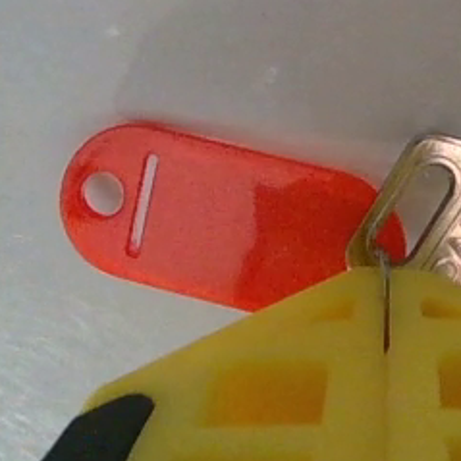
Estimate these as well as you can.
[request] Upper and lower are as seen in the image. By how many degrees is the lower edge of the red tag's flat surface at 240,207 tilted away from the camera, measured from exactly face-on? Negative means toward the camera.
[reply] 23
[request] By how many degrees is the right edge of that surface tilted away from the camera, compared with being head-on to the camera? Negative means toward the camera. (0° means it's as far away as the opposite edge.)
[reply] -13
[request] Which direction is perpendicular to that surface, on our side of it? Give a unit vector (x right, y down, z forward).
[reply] [-0.22, 0.41, -0.88]
